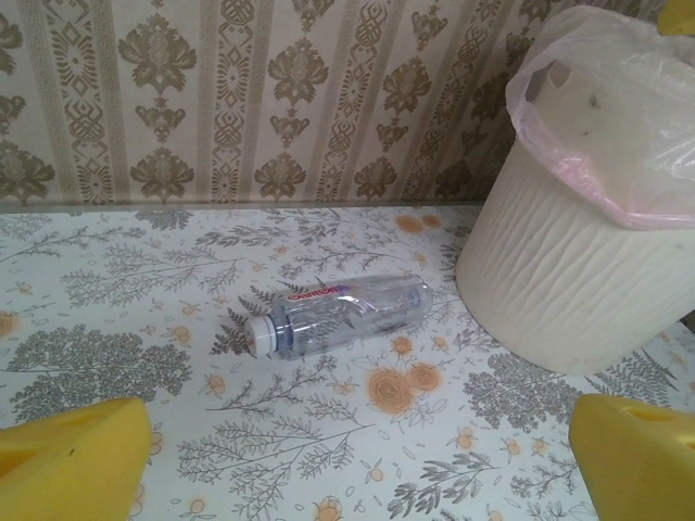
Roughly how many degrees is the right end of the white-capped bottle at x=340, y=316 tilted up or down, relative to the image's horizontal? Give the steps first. Ends: right x=430, y=290; left x=247, y=343
Result: 16° up.
